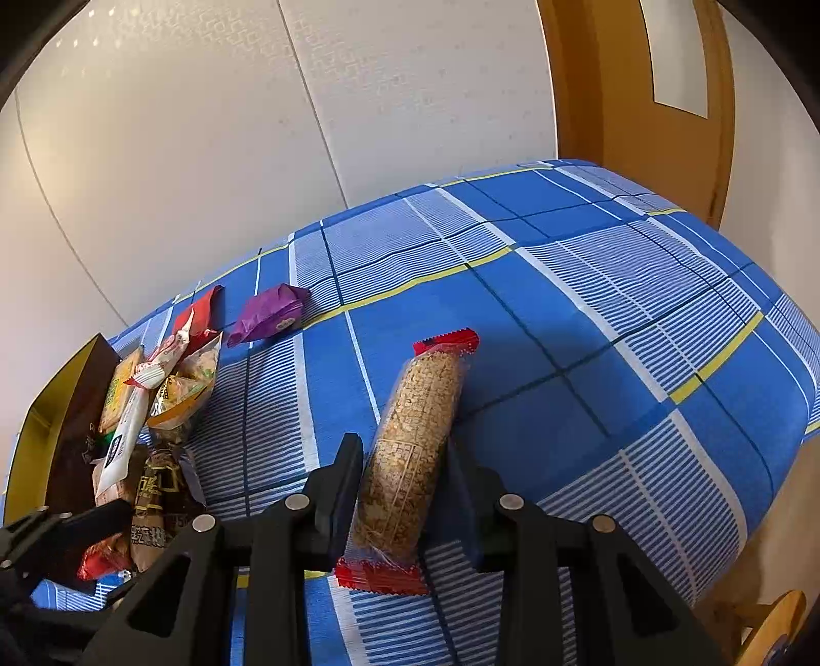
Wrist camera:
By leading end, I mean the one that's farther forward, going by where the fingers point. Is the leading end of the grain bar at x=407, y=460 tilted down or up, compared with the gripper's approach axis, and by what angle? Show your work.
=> Ends: upper x=446, y=322; lower x=365, y=593
Axis, lower to upper (right, down, forward): [0.27, -0.77, 0.59]
Fingers: [-0.02, -0.18, 0.98]
Result: up by 42°
